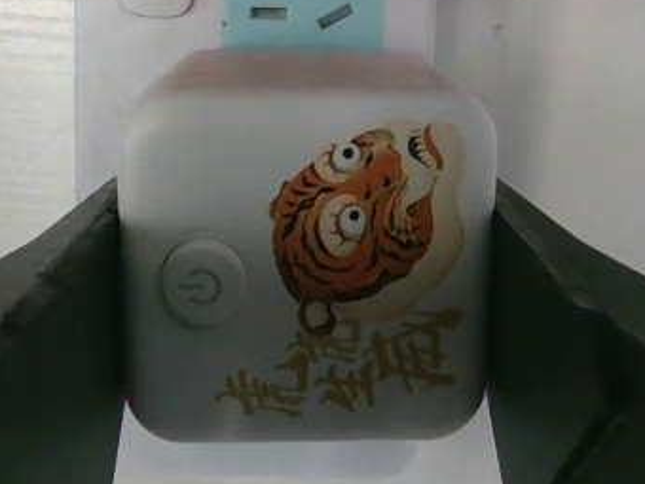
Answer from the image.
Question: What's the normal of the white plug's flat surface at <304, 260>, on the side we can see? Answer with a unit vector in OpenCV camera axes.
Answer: (0.00, 0.23, -0.97)

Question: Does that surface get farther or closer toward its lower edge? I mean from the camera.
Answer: farther

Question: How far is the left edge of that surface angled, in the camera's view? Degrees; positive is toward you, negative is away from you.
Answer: -1

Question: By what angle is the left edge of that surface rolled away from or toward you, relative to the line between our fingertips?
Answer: 0°

